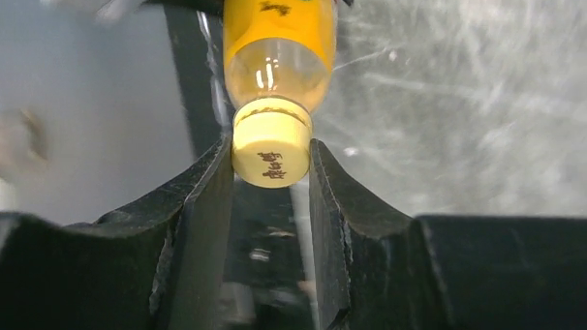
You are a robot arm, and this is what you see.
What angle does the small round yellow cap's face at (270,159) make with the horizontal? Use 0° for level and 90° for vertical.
39°
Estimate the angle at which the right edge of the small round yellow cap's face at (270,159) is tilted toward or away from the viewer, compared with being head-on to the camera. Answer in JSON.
{"direction": "none", "degrees": 0}
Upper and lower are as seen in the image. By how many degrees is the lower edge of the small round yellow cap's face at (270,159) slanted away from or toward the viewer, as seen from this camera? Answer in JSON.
{"direction": "away", "degrees": 43}
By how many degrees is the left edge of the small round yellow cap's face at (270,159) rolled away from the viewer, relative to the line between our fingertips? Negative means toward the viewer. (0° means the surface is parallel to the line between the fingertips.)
-2
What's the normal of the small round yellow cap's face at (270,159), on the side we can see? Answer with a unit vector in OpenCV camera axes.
(0.04, 0.69, -0.72)
